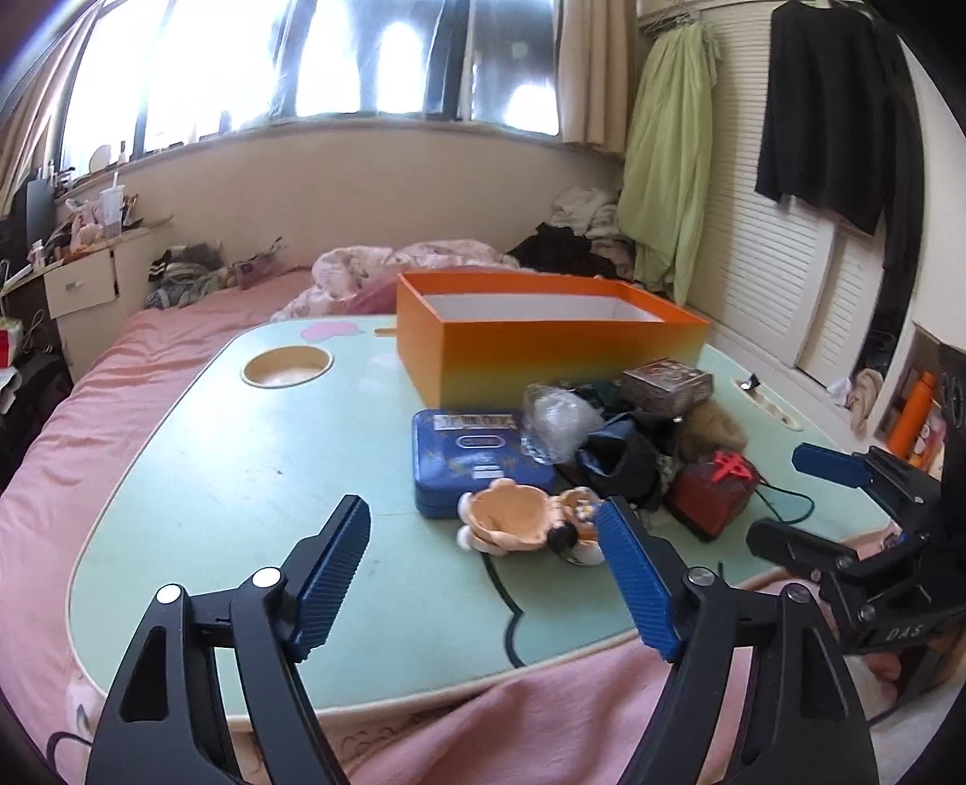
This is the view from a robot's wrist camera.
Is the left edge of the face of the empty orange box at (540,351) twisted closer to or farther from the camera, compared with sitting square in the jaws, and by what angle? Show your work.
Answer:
Normal (right, down, forward): (0.32, 0.49, -0.81)
Line between the fingertips: (1.00, 0.01, 0.02)
Result: closer by 18°
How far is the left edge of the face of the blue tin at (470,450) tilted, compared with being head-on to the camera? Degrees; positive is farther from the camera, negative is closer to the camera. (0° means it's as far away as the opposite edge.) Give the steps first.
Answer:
Normal (right, down, forward): (0.09, -0.86, -0.51)
Result: -6
